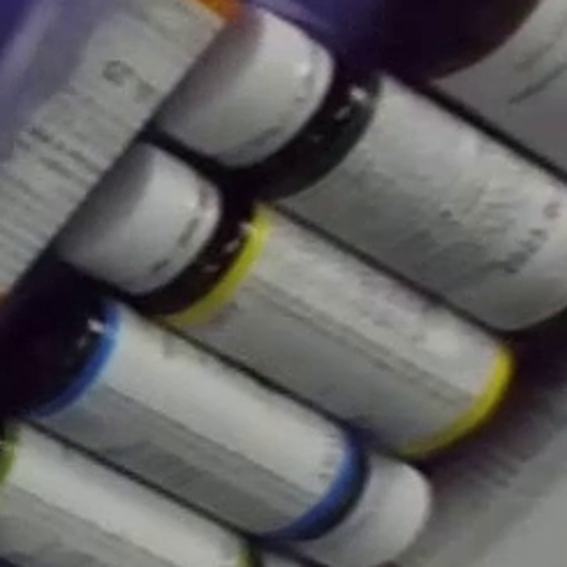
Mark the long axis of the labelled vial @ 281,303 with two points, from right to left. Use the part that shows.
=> 483,423 and 95,192
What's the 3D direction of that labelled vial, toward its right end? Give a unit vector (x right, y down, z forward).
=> [0.68, 0.49, 0.54]
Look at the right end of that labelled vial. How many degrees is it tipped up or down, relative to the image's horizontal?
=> 31° down
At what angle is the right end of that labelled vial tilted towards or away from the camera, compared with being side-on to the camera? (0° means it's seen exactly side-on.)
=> 33° away from the camera
